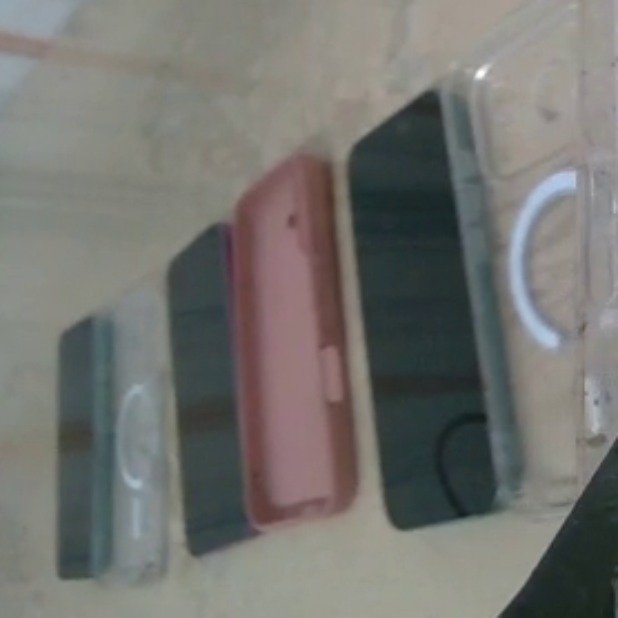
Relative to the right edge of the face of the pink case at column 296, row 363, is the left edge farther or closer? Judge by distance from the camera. Farther
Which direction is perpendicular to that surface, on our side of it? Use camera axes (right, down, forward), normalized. [-0.90, -0.01, -0.44]
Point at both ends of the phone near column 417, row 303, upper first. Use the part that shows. column 394, row 94 and column 443, row 522
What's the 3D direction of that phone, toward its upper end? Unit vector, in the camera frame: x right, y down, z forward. [-0.10, -0.98, 0.19]
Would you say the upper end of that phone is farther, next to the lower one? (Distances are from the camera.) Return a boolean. True
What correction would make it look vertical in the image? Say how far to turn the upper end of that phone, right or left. Turn it 7° right
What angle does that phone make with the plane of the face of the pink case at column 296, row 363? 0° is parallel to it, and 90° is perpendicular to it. 1°
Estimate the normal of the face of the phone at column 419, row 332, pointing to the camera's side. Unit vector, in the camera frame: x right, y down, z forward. [-0.90, 0.00, -0.45]
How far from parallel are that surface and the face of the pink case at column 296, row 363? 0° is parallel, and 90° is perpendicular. 1°
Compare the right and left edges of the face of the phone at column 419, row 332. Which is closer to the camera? The right edge
